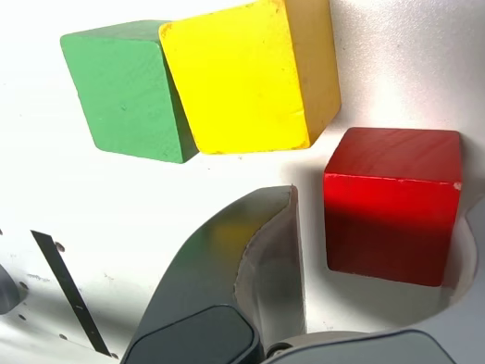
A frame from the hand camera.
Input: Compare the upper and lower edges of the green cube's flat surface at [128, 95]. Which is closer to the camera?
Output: Upper.
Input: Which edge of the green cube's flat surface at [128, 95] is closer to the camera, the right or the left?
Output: Right.
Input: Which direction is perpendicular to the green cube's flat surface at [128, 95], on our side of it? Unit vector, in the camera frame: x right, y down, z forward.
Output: [-0.44, 0.44, -0.78]
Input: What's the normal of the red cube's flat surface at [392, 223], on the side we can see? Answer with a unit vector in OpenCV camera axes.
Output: [-0.48, 0.40, -0.78]
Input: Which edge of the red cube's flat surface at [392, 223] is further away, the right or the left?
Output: Left.
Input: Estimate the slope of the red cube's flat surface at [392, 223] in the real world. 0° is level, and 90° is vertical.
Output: 5°.
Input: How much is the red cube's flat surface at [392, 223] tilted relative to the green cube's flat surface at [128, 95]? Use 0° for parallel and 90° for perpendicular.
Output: 3°.
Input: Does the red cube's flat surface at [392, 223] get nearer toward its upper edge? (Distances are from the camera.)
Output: Yep.
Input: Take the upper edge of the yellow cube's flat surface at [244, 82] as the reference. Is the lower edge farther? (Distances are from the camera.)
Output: Yep.
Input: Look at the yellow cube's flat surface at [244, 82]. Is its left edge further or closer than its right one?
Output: Further.
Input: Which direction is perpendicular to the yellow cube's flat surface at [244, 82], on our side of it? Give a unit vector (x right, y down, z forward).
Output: [-0.42, 0.46, -0.78]
